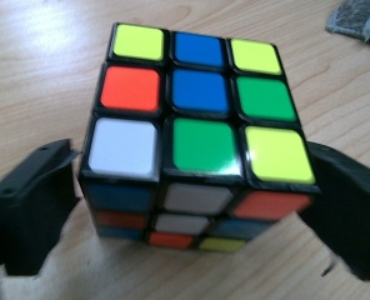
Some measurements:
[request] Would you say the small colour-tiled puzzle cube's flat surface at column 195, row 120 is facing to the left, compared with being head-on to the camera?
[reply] No.
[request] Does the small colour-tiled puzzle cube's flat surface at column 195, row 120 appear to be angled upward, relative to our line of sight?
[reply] Yes.
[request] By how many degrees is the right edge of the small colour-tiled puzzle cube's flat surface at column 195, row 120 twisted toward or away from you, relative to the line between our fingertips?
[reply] Away from me by 4°.
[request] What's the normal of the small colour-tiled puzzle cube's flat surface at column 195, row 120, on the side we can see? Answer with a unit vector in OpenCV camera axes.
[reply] [0.17, -0.51, -0.84]
